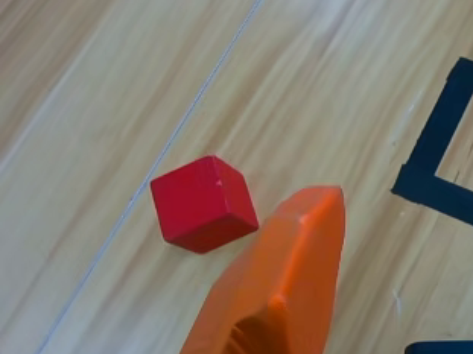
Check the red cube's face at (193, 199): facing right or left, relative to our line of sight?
Left
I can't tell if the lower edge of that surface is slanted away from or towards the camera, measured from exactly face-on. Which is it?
Towards
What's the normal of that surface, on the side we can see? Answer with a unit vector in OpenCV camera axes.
x=-0.45, y=-0.28, z=-0.85
